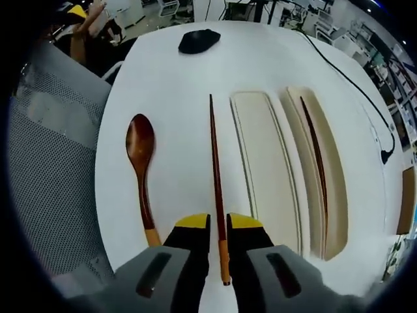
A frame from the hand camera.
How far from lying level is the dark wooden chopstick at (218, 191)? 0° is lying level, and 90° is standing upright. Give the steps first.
Ends: lower (226, 285); upper (210, 94)
Axis, upper to lower (right, down, forward): (0.06, 0.95, -0.31)
Up: (-0.04, -0.30, -0.95)
Result: 1 degree

